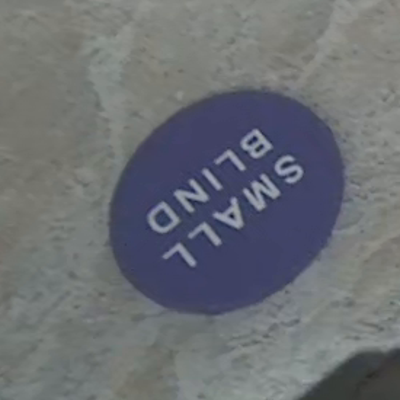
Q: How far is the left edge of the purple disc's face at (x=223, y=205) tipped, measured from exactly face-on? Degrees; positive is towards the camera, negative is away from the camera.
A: -12
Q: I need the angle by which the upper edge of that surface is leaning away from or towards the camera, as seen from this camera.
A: 11 deg away from the camera
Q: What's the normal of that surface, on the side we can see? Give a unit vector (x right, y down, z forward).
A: [-0.22, -0.20, -0.95]
